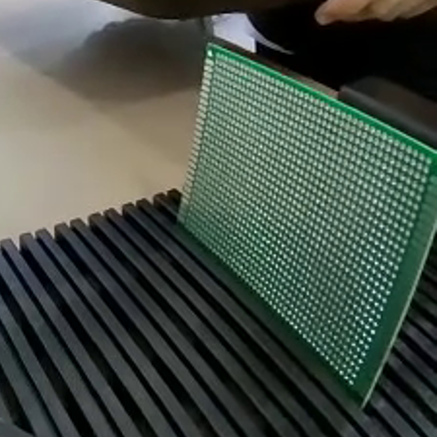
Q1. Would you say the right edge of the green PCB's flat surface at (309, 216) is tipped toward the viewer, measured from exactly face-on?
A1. yes

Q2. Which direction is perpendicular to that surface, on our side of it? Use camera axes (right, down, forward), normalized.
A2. (-0.80, 0.07, -0.60)

